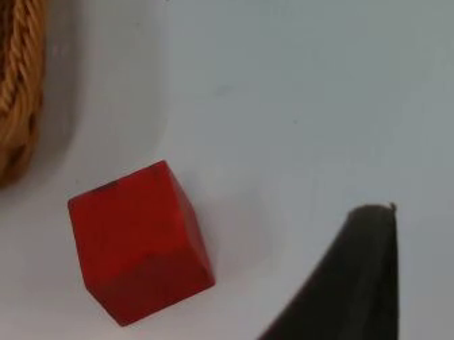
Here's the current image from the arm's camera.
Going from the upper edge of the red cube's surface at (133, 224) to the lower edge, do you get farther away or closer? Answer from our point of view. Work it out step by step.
Normal (right, down, forward): [-0.24, -0.52, -0.82]
Result: Closer
